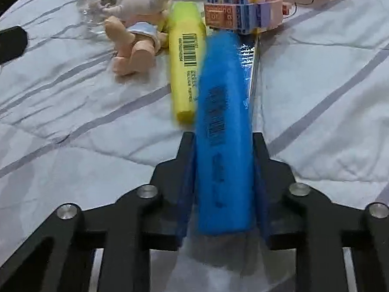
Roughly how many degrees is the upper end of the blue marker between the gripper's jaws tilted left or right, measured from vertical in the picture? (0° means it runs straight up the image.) 2° left
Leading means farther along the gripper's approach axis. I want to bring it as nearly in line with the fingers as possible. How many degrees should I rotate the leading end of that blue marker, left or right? turn it 2° right
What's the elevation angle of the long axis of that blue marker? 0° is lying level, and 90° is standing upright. 6°
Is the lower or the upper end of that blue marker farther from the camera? upper
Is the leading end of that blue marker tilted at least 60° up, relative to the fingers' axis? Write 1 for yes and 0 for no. 0
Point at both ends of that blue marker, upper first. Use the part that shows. (219, 31) and (226, 234)
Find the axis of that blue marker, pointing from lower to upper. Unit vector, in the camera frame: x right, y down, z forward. (0.02, -0.92, 0.39)
